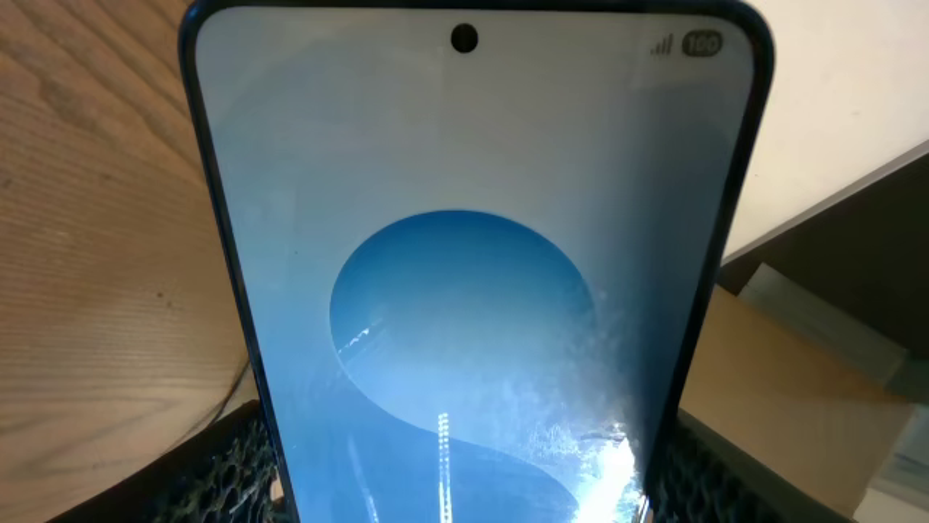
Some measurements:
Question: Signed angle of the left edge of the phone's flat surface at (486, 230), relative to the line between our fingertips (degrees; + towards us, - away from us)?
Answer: -3

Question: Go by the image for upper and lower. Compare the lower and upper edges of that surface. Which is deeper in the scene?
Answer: The lower edge

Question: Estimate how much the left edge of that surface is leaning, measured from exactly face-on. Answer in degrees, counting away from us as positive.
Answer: 1

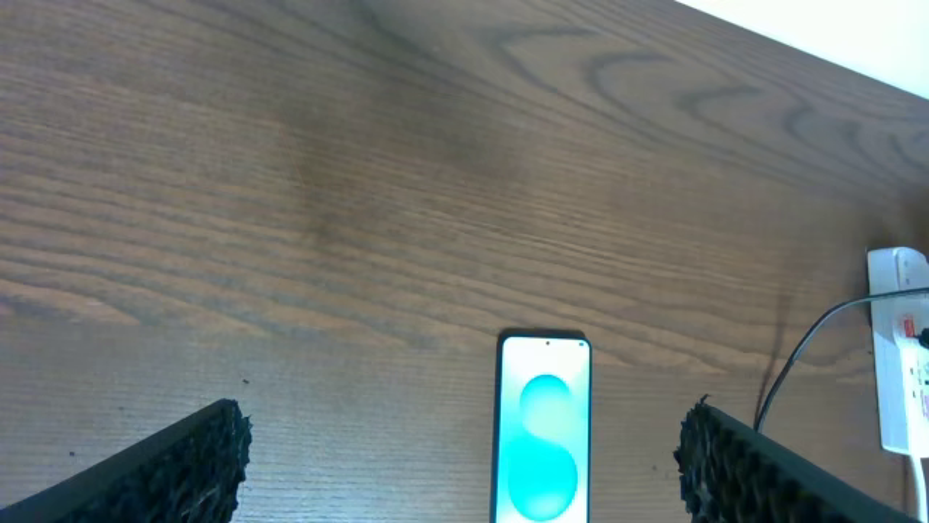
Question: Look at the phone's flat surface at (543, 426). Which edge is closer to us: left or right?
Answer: The left edge

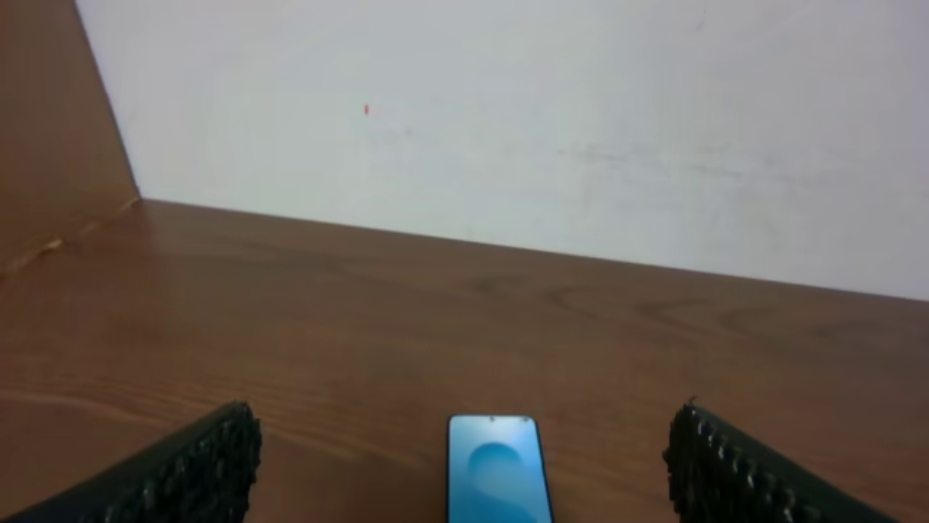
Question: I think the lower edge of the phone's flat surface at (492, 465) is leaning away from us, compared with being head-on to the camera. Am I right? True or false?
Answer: False

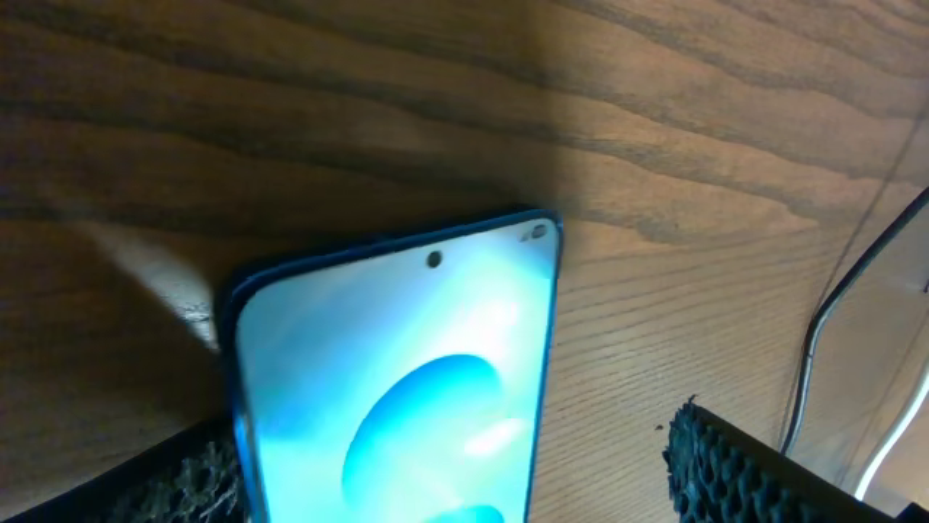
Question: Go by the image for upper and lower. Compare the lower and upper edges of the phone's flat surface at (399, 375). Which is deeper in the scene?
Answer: The lower edge

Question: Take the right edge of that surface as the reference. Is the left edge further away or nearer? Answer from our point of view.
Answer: Nearer

